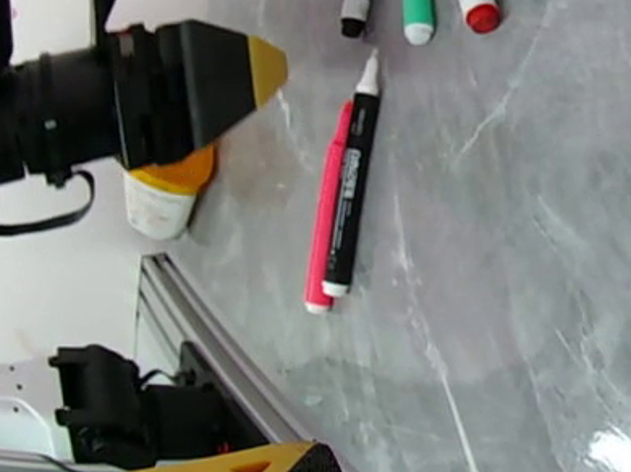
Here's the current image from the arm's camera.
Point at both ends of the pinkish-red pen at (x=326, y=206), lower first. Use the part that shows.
(x=311, y=312) and (x=346, y=100)
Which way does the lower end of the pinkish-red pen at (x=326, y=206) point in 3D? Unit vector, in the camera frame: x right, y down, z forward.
x=-0.17, y=0.98, z=0.09
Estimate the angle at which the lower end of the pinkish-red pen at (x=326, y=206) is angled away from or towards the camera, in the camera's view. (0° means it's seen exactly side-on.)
Away by 3 degrees
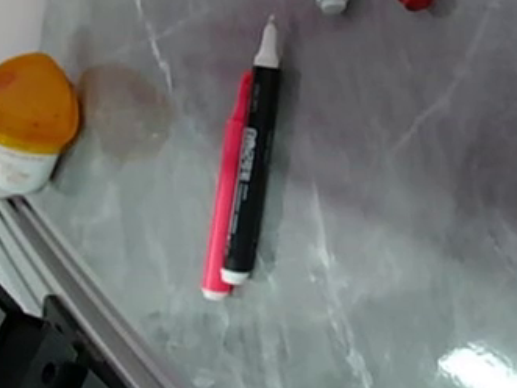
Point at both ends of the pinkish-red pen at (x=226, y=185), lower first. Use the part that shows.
(x=207, y=299) and (x=245, y=70)
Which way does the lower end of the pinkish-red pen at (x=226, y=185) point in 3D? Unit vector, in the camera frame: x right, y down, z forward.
x=-0.17, y=0.98, z=0.14
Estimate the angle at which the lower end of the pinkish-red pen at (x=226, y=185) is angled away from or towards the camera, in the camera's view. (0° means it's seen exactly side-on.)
Away by 8 degrees
